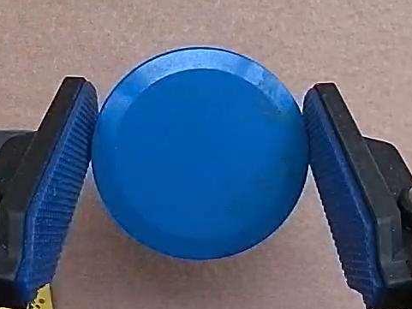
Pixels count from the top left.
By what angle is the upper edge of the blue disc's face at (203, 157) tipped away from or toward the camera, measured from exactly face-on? toward by 6°
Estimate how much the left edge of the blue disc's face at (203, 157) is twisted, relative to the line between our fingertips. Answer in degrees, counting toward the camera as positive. 4
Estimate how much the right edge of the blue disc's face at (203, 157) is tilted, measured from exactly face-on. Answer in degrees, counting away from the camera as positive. 6
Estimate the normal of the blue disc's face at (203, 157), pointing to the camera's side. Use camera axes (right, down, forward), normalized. x=0.10, y=0.10, z=-0.99
